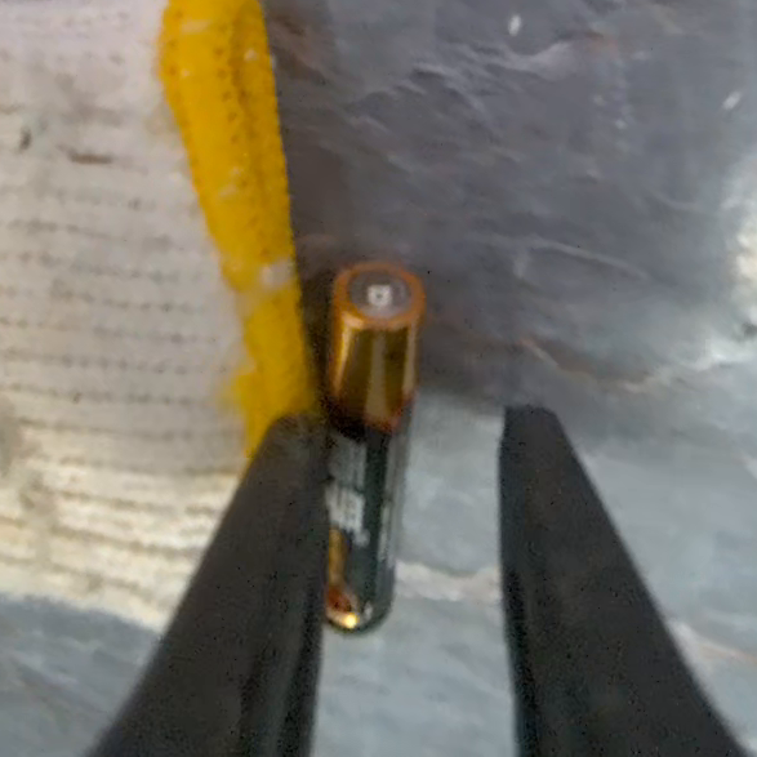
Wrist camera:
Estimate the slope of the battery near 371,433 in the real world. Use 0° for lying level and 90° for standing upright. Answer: 5 deg
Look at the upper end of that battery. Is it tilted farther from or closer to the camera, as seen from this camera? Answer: closer
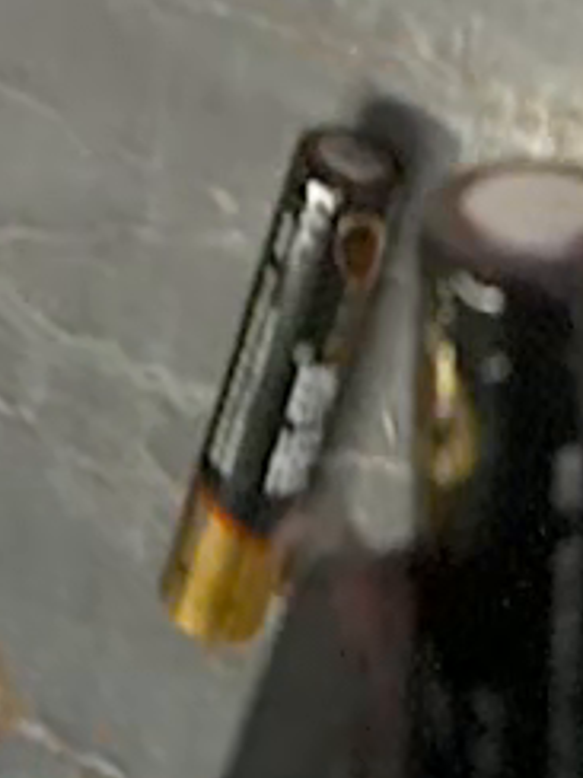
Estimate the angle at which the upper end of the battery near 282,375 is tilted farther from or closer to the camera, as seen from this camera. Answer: closer by 29 deg
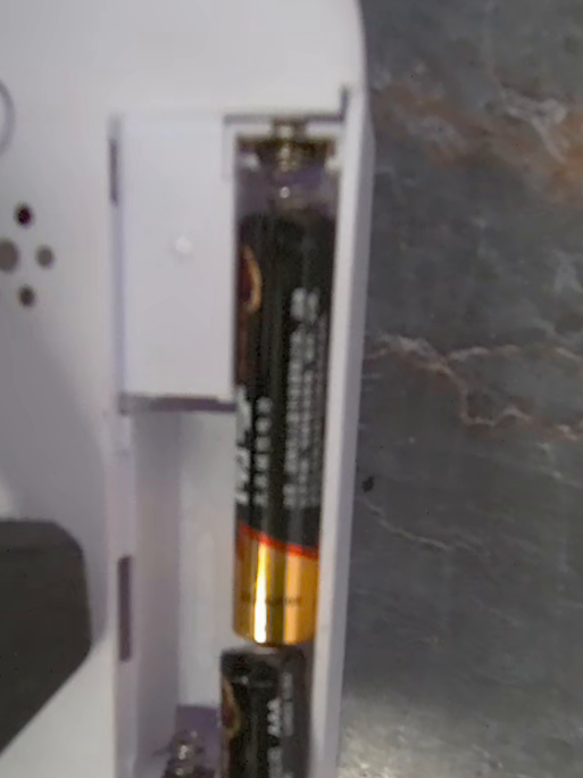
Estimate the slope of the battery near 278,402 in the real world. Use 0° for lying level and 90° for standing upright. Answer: 7 deg
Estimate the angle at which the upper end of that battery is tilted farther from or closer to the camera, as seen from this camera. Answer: farther by 5 deg
